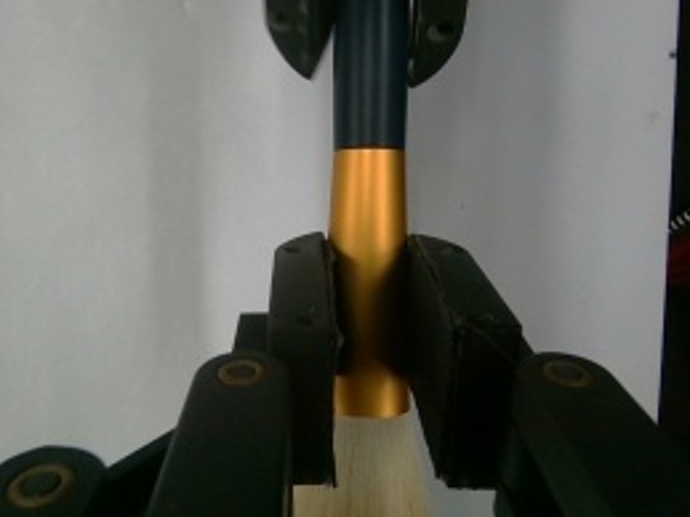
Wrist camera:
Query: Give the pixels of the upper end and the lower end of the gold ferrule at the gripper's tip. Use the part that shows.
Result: x=368, y=149 and x=373, y=417
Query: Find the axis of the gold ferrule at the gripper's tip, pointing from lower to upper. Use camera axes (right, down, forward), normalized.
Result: [-0.03, -0.99, -0.15]
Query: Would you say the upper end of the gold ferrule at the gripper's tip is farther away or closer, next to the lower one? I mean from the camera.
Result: closer
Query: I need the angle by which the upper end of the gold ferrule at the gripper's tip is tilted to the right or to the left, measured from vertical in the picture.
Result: 1° left
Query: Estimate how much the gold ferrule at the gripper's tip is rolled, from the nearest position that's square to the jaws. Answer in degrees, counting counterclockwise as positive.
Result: 2
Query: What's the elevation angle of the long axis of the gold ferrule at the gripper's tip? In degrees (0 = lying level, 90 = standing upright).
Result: 3°
